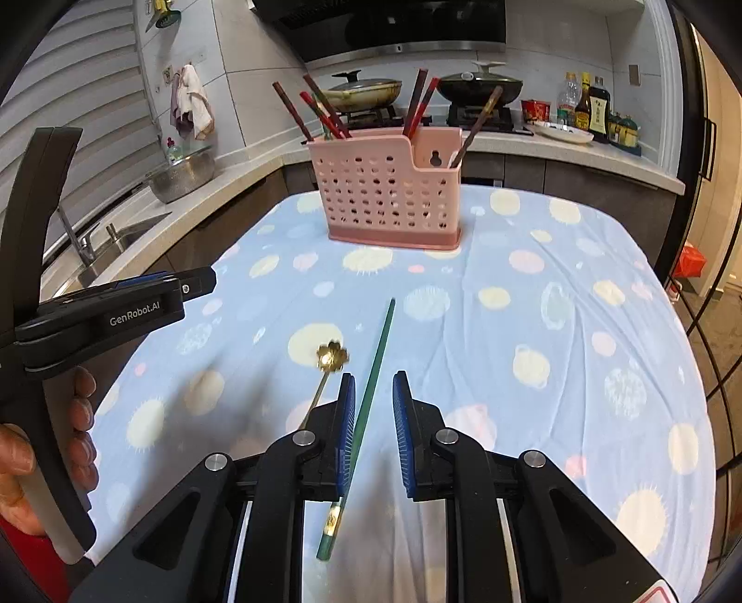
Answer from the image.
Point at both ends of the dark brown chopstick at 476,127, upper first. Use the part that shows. 501,86 and 451,169
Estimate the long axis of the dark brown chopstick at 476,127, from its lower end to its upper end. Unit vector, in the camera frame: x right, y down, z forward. [0.41, -0.71, -0.58]
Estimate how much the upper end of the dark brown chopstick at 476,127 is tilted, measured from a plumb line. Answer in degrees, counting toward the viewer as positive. -14
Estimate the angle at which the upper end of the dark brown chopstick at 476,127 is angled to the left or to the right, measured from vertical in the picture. 31° right
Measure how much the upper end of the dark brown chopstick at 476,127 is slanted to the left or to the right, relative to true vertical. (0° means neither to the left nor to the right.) 30° right
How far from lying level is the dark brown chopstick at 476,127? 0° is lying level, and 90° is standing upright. 58°
